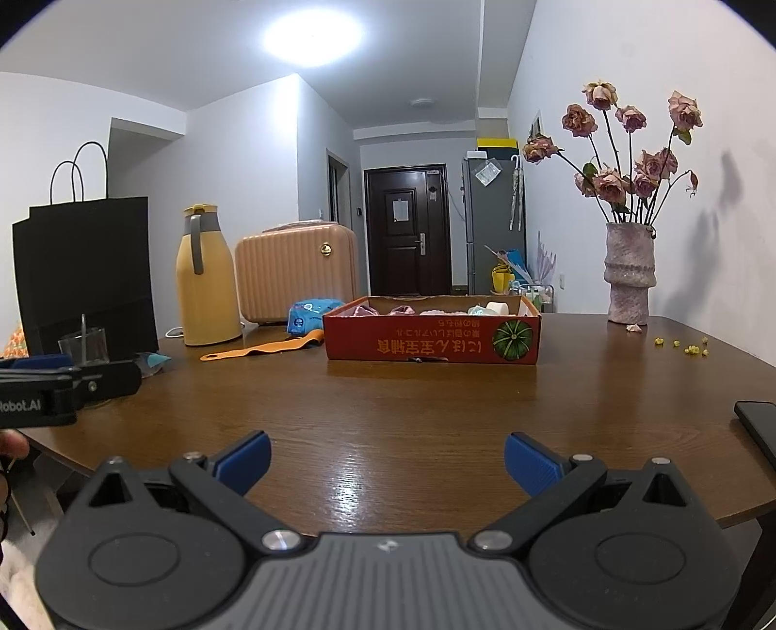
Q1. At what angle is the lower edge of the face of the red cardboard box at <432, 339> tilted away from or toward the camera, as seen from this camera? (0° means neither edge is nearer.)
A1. 18 degrees away from the camera

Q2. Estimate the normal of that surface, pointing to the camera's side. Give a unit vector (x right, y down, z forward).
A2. [-0.24, 0.24, -0.94]

